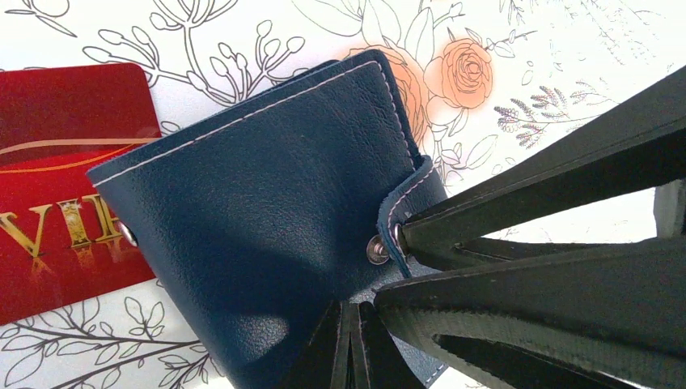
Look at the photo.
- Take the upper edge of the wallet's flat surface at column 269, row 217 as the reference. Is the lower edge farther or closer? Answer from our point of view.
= Farther.
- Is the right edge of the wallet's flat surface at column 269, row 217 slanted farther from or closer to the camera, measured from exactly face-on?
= Farther.
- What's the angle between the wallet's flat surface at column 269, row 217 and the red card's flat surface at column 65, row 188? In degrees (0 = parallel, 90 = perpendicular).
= 2 degrees.
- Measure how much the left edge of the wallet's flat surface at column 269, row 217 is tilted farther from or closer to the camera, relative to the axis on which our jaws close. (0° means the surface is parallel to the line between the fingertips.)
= 26 degrees closer.
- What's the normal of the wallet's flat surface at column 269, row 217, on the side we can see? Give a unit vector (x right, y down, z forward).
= [0.42, 0.10, -0.90]
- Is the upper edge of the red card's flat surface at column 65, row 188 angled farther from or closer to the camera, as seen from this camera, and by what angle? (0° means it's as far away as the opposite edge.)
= 3 degrees closer.
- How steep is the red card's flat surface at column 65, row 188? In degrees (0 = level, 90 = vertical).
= 0 degrees.
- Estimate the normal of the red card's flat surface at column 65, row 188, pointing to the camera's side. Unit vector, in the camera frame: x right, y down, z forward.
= [0.43, 0.06, -0.90]
